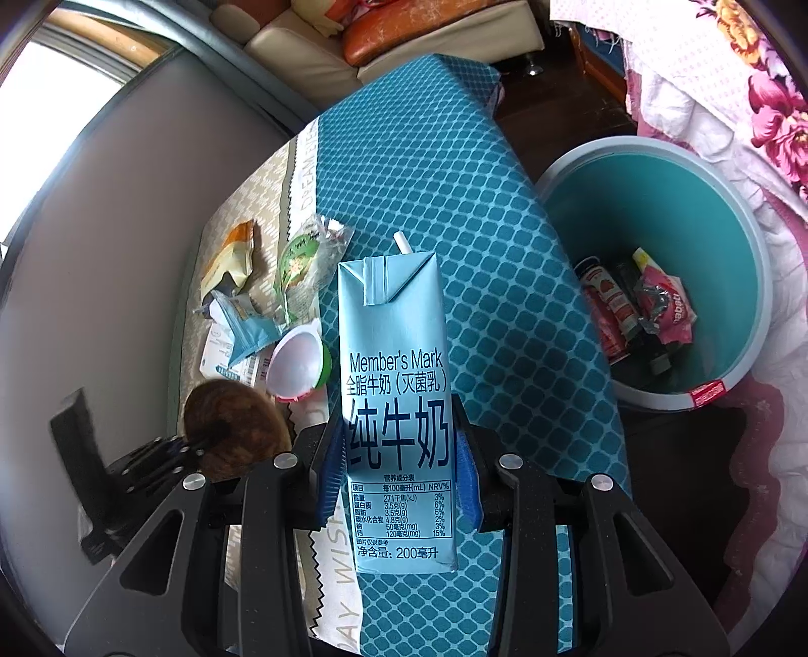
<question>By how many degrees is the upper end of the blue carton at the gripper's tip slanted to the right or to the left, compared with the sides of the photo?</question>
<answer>left by 3°</answer>
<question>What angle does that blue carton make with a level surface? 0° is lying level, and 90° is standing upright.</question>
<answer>4°</answer>
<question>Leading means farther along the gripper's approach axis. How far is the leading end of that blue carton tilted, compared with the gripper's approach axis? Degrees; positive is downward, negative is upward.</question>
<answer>-60</answer>
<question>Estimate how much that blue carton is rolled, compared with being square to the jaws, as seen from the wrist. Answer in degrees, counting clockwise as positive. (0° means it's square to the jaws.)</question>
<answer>-4</answer>
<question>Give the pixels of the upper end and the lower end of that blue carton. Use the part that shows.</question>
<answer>(387, 254) and (407, 576)</answer>
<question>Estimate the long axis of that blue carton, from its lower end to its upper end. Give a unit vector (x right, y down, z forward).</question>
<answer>(-0.06, -0.97, 0.25)</answer>
